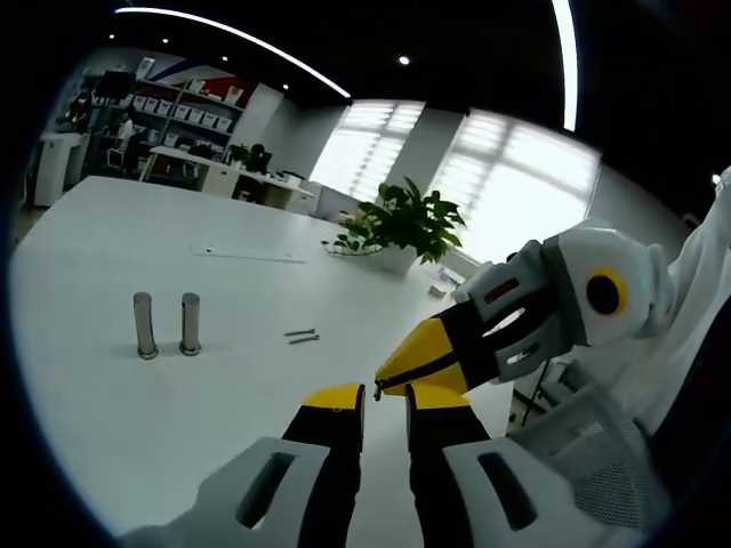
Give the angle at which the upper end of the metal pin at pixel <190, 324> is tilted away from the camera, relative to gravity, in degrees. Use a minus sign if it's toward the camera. 1
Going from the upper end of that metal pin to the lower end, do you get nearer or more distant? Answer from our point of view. more distant
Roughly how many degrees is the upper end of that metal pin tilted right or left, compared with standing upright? 0 degrees
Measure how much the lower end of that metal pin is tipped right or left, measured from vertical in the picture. left by 2 degrees
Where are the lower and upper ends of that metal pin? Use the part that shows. <190, 355> and <192, 293>
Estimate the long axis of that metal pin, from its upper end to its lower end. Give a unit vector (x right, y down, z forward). [-0.41, 0.88, 0.26]
